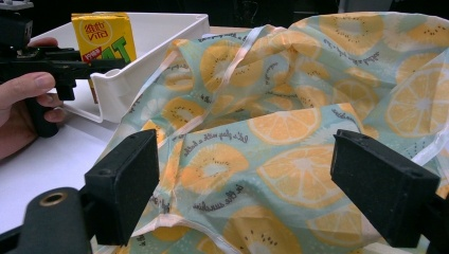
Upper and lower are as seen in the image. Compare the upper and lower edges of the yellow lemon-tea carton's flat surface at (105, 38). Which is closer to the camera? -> Upper
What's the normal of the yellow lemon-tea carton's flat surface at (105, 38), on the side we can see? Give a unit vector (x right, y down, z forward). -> [0.29, 0.47, -0.83]
